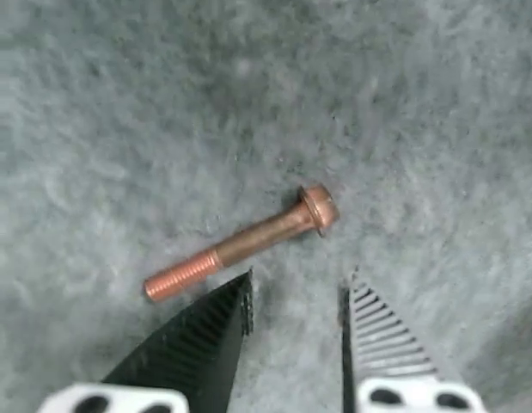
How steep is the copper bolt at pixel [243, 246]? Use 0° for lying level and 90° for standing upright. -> 2 deg
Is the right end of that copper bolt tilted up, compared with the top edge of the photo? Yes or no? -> yes
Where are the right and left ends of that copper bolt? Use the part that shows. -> [334, 200] and [145, 294]
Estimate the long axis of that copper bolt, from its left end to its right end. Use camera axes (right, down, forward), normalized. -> (0.90, -0.44, 0.04)
